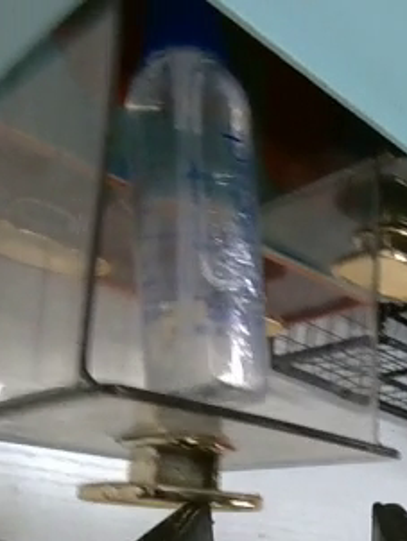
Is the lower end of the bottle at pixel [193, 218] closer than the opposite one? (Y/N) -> Y
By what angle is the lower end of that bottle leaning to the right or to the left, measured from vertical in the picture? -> to the right by 3 deg
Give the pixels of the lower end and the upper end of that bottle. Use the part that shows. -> [201, 405] and [183, 0]
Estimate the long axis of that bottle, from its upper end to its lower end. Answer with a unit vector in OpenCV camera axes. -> [0.03, 0.93, -0.35]
